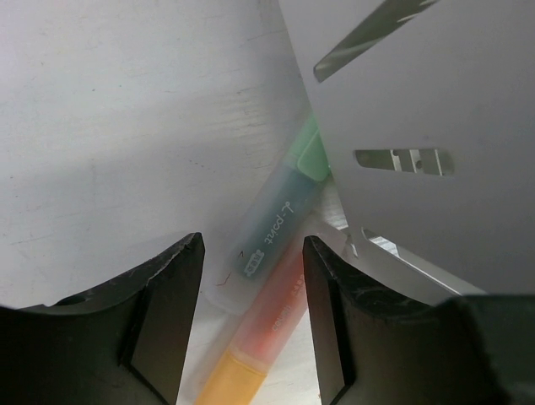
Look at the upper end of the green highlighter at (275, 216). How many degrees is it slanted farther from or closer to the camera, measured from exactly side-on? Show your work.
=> Ends: upper (327, 124); lower (223, 309)
Axis, lower to upper (right, down, forward): x=0.49, y=-0.87, z=-0.05
Result: closer to the camera by 5°
